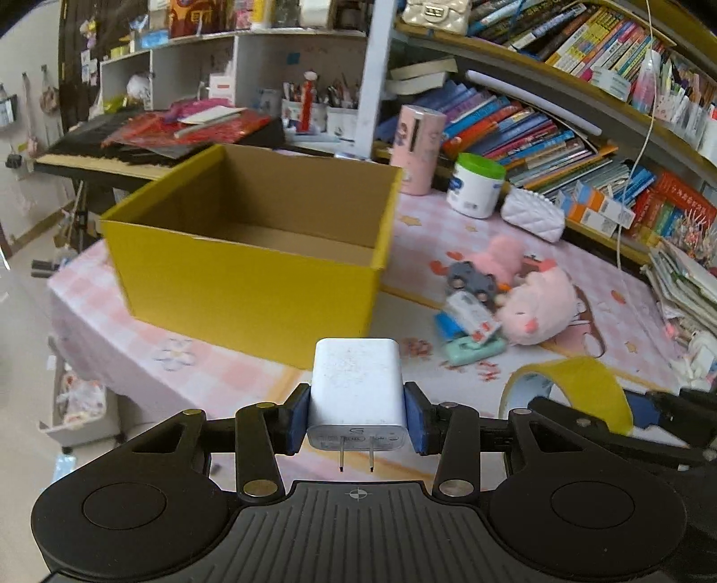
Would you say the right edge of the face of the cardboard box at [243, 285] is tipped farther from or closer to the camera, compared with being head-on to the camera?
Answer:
closer
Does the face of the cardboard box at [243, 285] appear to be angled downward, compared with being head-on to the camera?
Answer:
yes
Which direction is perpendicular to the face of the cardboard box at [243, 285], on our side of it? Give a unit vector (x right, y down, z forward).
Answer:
(-0.17, 0.63, -0.76)
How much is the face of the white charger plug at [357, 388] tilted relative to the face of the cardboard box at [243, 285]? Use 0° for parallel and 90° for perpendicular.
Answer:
89 deg
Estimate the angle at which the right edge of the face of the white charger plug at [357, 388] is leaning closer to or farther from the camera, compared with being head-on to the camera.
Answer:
3 deg closer
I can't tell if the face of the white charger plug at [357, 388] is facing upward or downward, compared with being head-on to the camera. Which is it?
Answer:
up
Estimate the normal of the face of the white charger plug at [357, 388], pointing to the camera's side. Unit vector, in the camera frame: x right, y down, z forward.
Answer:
(-0.03, -0.76, -0.65)
